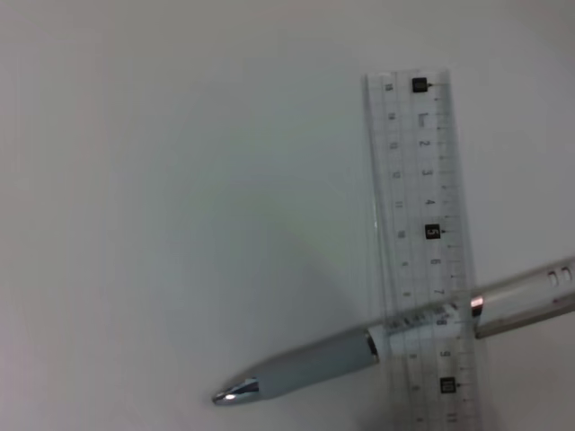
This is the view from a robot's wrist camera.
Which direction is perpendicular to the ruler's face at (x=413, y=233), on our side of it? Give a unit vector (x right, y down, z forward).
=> [0.10, -0.04, -0.99]
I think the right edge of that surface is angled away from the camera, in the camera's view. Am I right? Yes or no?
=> yes
